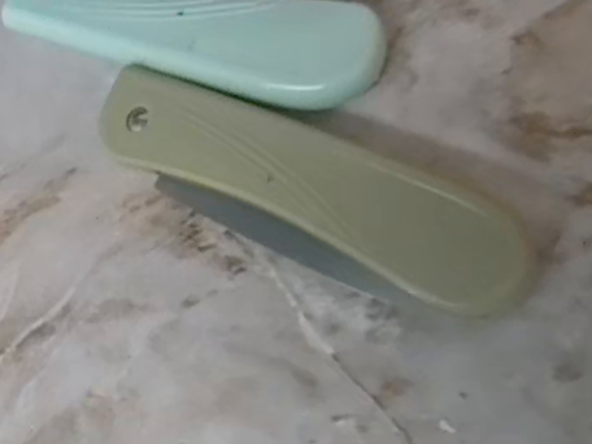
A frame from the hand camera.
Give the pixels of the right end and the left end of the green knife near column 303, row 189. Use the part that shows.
column 524, row 293 and column 107, row 96
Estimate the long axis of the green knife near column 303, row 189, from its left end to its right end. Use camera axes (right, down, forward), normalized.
x=0.85, y=0.43, z=-0.31
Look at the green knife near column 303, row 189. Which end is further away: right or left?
The left end
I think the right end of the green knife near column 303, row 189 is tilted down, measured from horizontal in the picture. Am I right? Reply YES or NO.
YES
